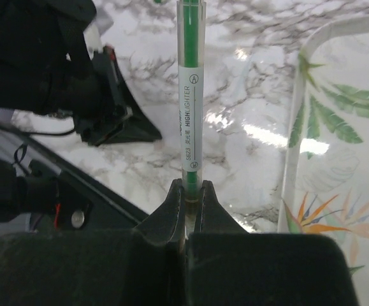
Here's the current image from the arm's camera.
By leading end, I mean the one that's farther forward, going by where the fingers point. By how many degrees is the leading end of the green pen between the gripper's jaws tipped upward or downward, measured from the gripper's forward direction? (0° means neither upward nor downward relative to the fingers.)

74° up

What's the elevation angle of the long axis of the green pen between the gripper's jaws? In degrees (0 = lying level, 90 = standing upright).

38°

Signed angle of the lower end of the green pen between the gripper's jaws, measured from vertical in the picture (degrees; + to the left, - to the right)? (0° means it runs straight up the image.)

0

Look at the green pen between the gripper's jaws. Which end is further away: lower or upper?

lower

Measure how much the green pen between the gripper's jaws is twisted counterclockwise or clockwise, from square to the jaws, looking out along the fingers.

2° CW

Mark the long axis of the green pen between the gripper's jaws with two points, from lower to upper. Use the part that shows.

<192, 203> and <191, 0>

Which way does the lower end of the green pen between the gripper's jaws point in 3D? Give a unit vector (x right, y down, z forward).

[0.02, 0.84, 0.55]

